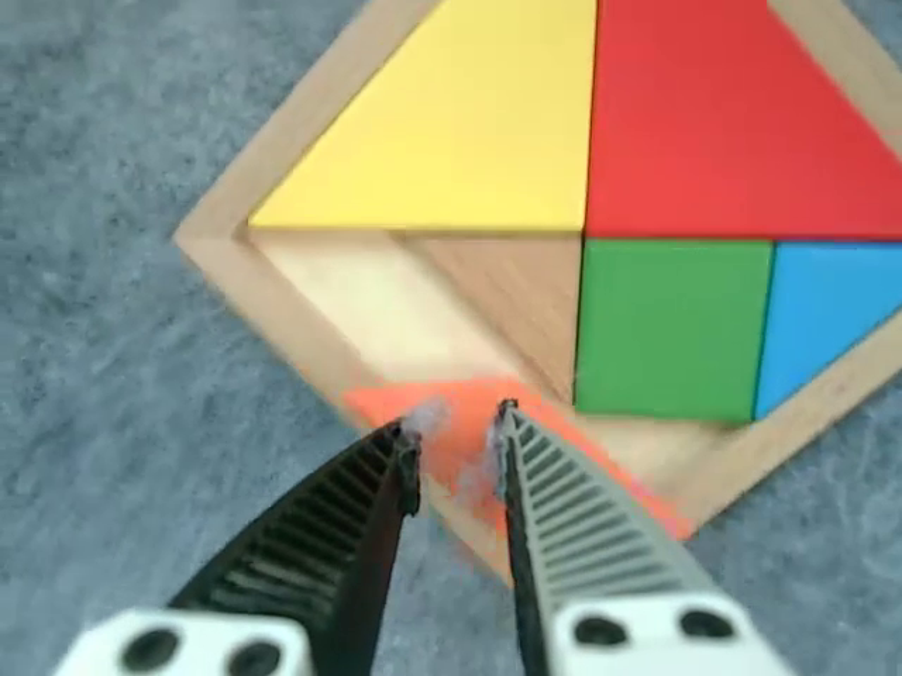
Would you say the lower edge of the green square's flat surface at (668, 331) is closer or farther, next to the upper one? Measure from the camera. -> farther
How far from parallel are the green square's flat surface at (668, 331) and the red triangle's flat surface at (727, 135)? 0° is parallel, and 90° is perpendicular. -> 1 degree
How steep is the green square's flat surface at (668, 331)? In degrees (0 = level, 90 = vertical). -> 3 degrees
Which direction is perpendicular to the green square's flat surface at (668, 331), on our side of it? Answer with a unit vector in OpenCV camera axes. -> (-0.12, 0.25, -0.96)
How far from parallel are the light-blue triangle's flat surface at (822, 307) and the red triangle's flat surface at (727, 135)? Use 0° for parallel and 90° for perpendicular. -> 3 degrees
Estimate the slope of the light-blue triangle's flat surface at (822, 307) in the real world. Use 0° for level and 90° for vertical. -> 4 degrees
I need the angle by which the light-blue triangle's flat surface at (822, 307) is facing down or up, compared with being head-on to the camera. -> down by 11 degrees
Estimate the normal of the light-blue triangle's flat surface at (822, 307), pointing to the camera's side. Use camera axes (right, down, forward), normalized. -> (-0.17, 0.21, -0.96)
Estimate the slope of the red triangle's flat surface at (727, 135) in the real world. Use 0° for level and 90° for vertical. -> 2 degrees
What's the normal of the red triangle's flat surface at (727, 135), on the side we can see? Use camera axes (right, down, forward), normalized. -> (-0.12, 0.23, -0.97)
